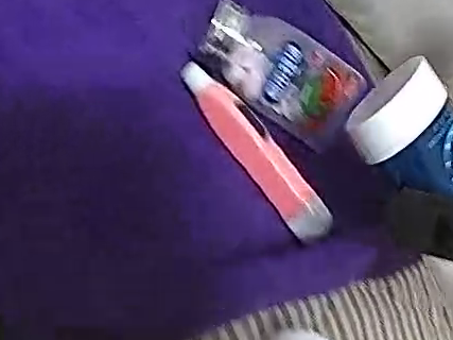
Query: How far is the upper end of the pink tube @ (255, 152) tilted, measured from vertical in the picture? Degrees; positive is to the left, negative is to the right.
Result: 38
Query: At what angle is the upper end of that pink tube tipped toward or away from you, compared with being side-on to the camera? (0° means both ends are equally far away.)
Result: 0 degrees
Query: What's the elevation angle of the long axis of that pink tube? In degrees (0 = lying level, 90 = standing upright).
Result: 1 degree
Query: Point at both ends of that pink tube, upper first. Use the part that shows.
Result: (185, 67) and (321, 239)
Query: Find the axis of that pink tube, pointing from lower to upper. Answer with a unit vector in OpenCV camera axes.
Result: x=-0.65, y=-0.76, z=0.02
